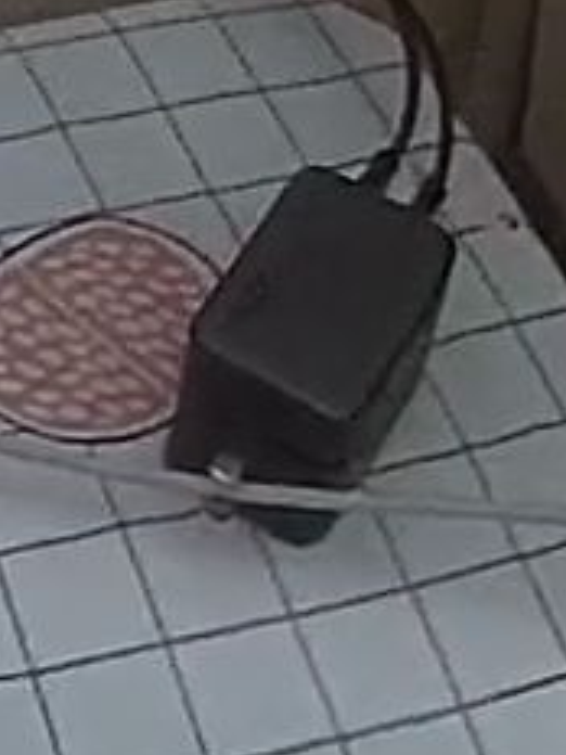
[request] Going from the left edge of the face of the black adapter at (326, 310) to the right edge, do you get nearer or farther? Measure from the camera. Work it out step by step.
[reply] Normal (right, down, forward): x=0.20, y=-0.66, z=-0.72
Result: Farther
